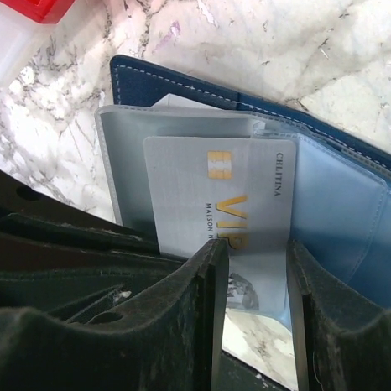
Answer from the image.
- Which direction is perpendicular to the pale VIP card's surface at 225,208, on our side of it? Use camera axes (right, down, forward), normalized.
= [-0.24, 0.49, -0.84]
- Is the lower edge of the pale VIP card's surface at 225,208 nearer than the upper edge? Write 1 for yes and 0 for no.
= 0
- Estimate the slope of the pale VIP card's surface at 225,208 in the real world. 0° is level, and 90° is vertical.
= 36°.
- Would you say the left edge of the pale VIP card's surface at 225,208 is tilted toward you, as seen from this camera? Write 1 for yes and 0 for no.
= 0
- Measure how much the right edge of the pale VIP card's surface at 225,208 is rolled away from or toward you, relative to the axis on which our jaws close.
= Toward me by 4°.
